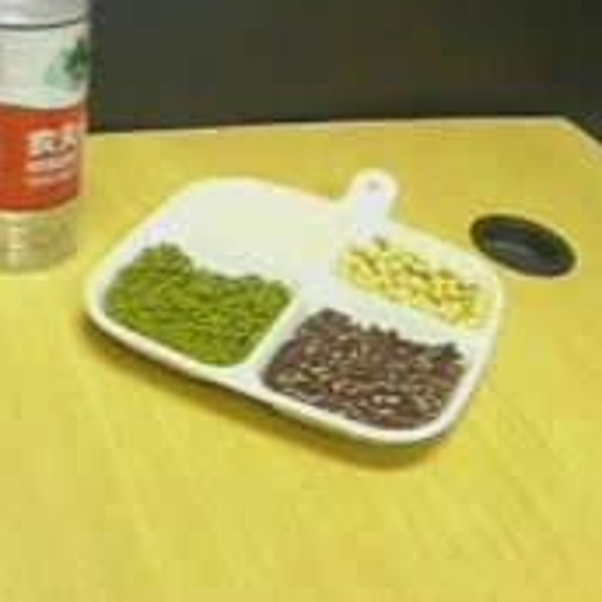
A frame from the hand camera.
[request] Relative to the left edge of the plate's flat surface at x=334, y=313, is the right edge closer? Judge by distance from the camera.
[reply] No.
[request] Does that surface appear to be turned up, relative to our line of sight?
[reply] Yes.
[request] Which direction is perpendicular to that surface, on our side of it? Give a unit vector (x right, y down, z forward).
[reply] x=0.17, y=-0.78, z=-0.60
